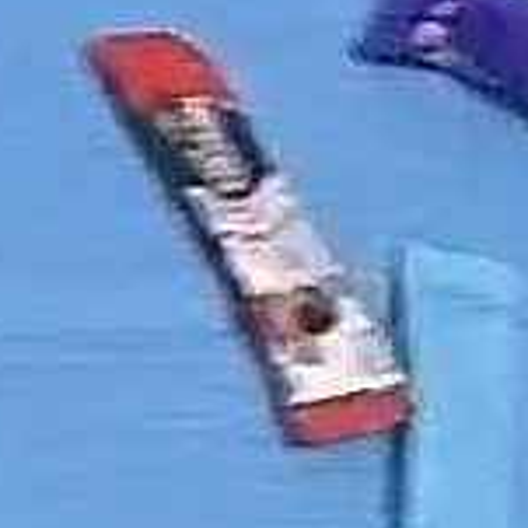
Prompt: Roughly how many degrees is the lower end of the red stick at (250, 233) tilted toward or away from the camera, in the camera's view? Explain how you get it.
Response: Ends: lower (369, 449); upper (128, 19)
Axis, upper to lower (right, down, forward): x=0.41, y=0.74, z=-0.54
Result: toward by 34 degrees

